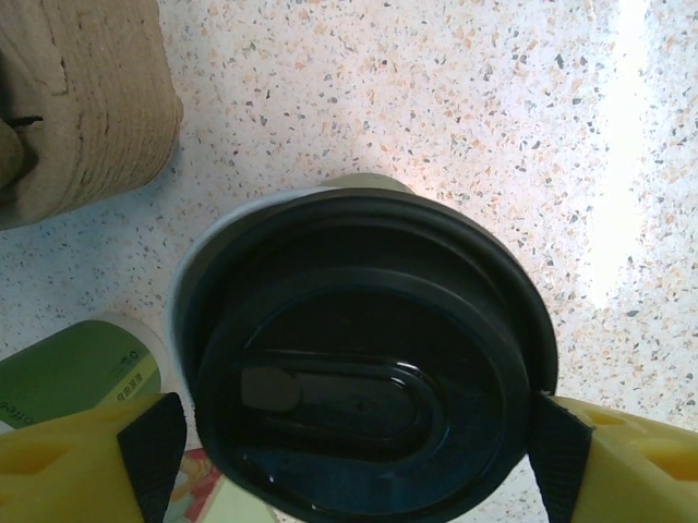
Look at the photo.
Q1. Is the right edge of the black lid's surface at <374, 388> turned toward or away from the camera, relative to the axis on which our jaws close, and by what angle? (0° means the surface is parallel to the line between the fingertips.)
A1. Toward by 3 degrees

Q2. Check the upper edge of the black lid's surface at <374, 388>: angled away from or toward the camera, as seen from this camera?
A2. Toward

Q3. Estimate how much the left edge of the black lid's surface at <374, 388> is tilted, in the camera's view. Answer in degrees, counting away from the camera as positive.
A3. 2

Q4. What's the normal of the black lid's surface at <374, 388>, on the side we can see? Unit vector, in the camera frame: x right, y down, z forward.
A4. x=-0.08, y=0.35, z=-0.93

